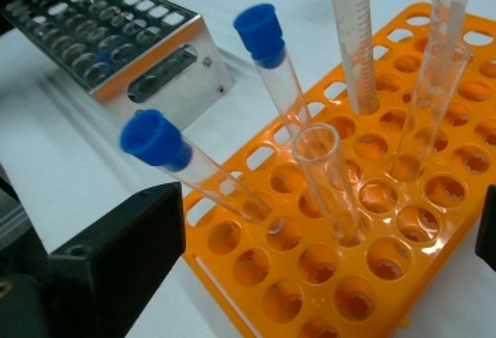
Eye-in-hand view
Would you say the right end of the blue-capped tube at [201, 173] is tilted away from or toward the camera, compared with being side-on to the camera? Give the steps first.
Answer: Ends: right [266, 217]; left [128, 123]
Axis, left to right (right, down, forward): [0.44, 0.41, 0.80]
Result: away
